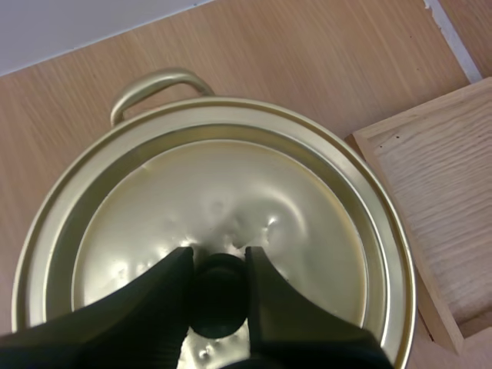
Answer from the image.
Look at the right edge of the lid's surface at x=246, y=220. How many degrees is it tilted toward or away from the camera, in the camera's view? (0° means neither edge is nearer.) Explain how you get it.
Normal (right, down, forward): x=0.05, y=-0.07, z=-1.00
Result: away by 3 degrees
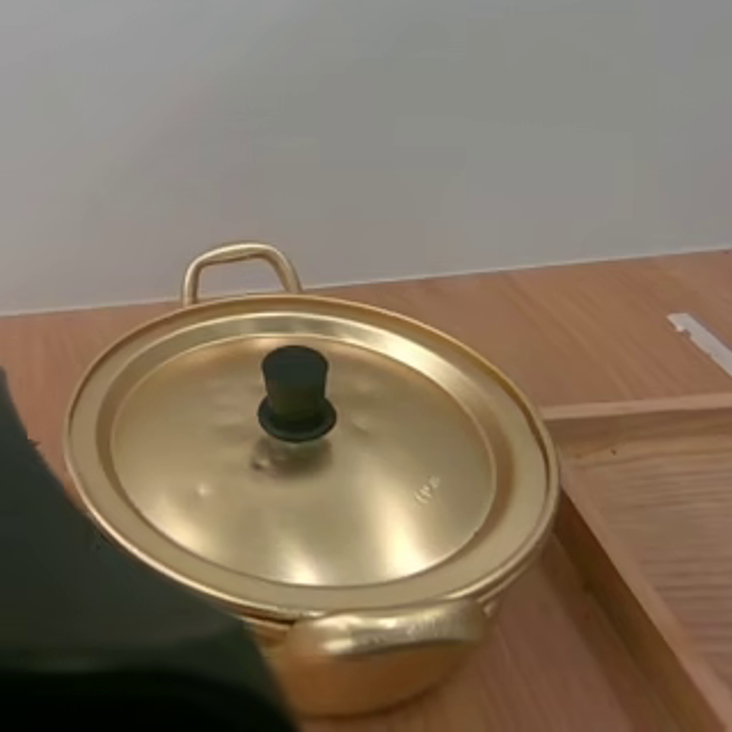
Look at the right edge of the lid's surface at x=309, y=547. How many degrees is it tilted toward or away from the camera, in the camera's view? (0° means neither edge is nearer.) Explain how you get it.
Normal (right, down, forward): x=0.04, y=-0.81, z=-0.59
Result: away by 2 degrees
